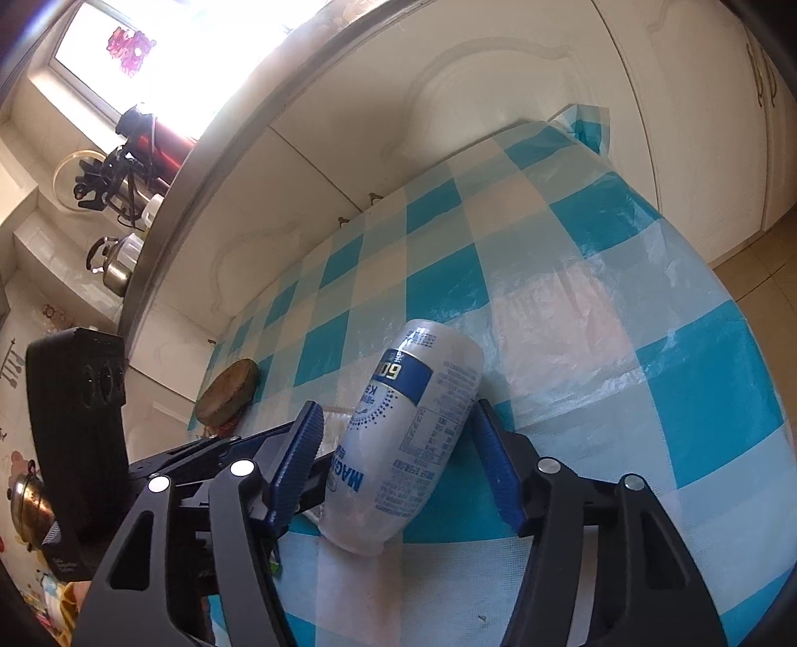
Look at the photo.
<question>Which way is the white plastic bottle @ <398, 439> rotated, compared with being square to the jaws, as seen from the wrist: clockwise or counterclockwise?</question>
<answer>Clockwise.</answer>
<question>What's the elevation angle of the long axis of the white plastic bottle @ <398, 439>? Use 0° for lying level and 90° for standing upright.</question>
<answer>3°.</answer>
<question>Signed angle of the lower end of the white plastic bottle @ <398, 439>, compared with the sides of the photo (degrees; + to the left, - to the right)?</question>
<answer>26</answer>
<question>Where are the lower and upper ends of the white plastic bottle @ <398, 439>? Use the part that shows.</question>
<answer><343, 548> and <450, 327></answer>
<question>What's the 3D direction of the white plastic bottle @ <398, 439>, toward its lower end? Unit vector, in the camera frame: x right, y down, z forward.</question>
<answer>(-0.42, 0.87, -0.25)</answer>
